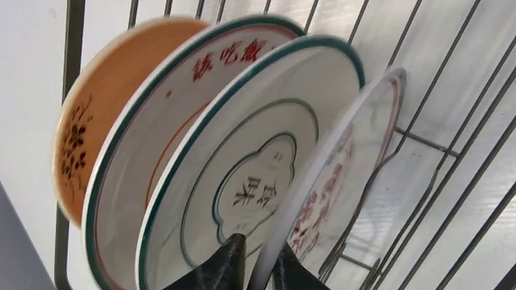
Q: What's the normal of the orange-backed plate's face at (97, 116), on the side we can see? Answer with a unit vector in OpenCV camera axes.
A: (0.60, 0.41, -0.69)
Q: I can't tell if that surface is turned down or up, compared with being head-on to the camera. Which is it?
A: down
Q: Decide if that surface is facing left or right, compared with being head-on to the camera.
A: right
